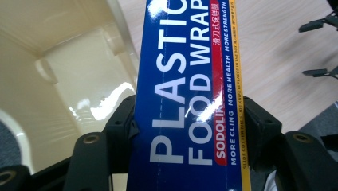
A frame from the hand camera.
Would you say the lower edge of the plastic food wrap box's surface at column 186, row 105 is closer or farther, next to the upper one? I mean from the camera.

closer

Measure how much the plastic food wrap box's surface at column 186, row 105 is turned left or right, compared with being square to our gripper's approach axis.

0 degrees

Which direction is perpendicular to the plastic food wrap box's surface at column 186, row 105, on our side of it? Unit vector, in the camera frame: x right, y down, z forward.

(-0.01, -0.30, -0.96)

